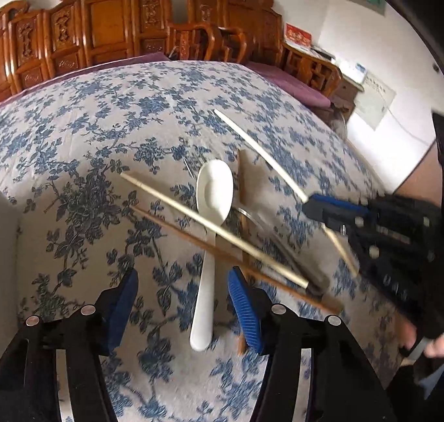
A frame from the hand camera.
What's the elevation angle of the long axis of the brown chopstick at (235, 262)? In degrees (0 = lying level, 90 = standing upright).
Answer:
1°.
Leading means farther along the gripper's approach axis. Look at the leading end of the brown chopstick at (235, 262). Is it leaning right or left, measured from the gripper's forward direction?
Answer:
Left.
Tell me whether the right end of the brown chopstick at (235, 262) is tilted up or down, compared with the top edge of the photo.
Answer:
Down.
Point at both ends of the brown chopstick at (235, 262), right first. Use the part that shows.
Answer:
(338, 314) and (131, 206)
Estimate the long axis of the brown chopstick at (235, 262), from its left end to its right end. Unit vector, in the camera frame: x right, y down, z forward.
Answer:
[0.89, 0.45, -0.06]
